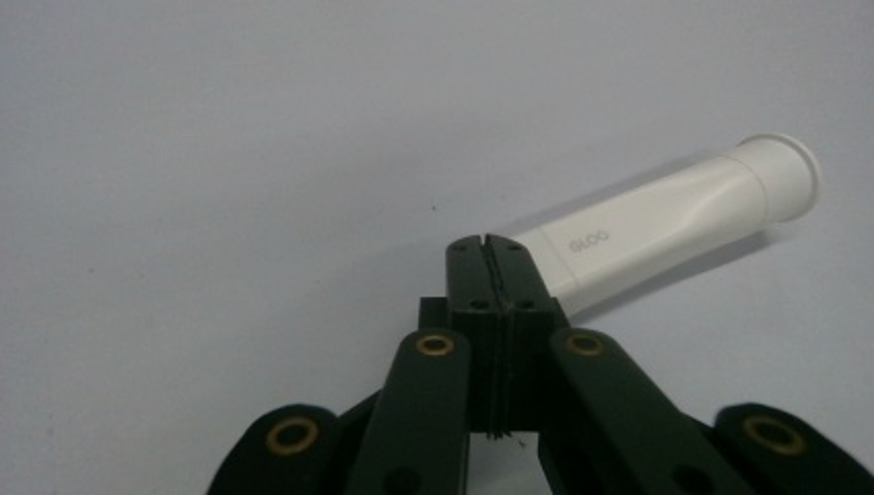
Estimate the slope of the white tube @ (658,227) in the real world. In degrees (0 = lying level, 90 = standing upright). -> 4 deg
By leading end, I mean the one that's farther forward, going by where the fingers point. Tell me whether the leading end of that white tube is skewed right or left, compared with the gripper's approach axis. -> right
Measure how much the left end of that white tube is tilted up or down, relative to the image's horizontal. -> 23 deg down
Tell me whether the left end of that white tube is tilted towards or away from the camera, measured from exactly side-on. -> towards the camera
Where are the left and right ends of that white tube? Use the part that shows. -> (535,280) and (815,159)
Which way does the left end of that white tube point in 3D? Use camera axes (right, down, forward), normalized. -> [-0.92, 0.36, -0.17]
